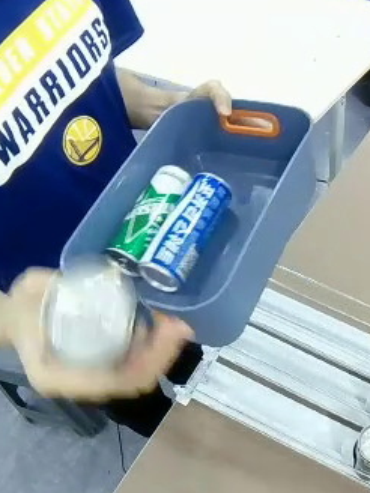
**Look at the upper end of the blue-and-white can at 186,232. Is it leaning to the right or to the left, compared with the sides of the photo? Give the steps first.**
Ends: upper 220,178; lower 154,287
Result: Right.

